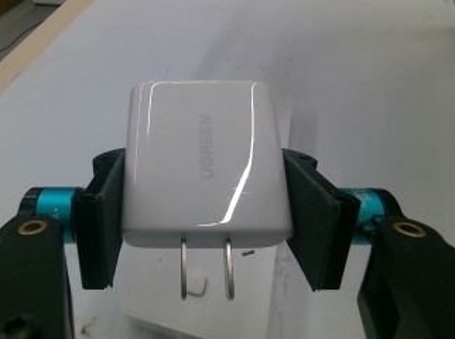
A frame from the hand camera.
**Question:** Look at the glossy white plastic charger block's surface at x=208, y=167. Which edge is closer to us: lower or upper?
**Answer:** the lower edge

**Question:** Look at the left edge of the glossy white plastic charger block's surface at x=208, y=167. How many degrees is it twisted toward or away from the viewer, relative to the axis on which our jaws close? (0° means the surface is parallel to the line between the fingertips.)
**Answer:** away from the viewer by 2 degrees

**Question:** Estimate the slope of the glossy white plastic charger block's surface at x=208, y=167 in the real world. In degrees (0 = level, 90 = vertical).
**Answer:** 15 degrees

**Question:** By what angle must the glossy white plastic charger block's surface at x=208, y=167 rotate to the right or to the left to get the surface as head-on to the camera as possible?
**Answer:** turn it to the left by 5 degrees

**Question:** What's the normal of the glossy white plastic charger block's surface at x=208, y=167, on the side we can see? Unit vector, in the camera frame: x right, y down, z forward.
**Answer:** x=0.13, y=-0.41, z=-0.90

